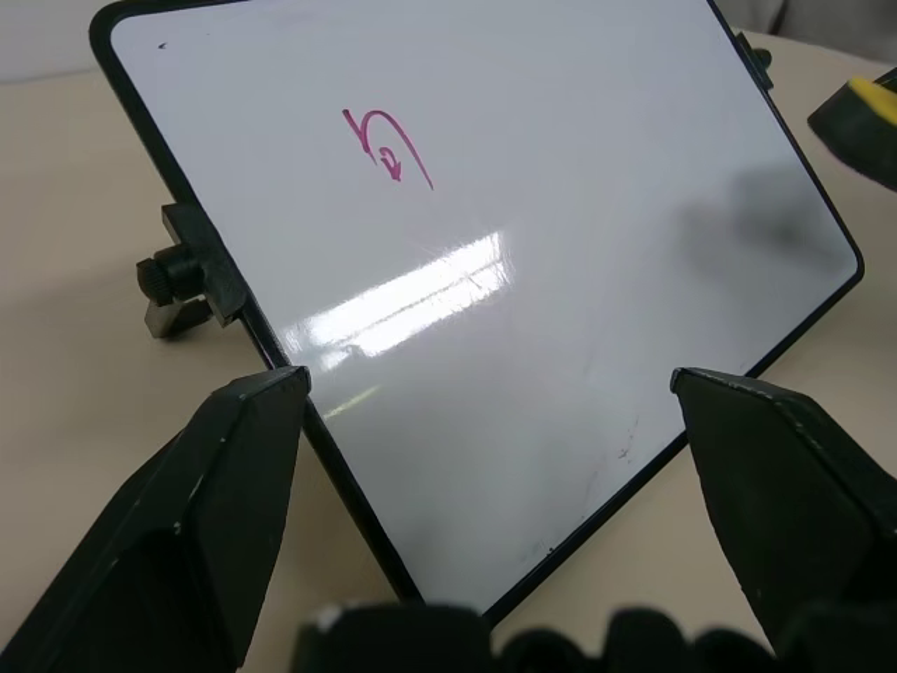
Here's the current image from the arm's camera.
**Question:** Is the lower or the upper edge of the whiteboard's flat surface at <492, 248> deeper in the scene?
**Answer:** upper

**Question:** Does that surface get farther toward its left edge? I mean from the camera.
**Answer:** no

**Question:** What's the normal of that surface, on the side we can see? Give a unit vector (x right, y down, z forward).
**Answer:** x=0.41, y=-0.25, z=-0.88

